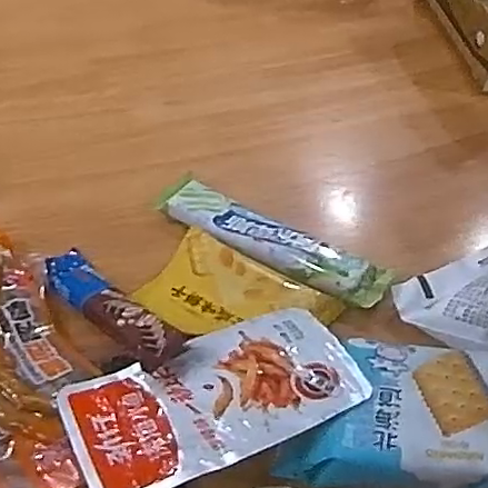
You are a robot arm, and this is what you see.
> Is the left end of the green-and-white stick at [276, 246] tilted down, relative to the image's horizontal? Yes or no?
No
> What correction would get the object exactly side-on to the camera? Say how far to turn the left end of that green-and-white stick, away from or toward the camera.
Turn it toward the camera by 15°
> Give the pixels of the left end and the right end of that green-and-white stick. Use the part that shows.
[170, 189] and [384, 296]
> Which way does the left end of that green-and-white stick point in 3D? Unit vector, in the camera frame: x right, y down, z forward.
x=-0.84, y=-0.46, z=0.30
